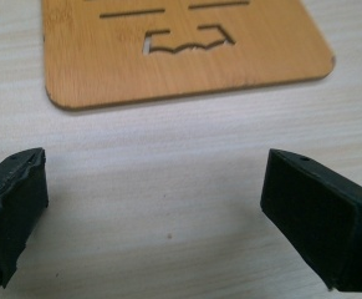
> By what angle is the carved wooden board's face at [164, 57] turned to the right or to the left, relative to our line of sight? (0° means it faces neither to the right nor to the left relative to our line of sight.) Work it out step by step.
Normal (right, down, forward): x=0.19, y=-0.40, z=-0.90
Result: 10° to the right
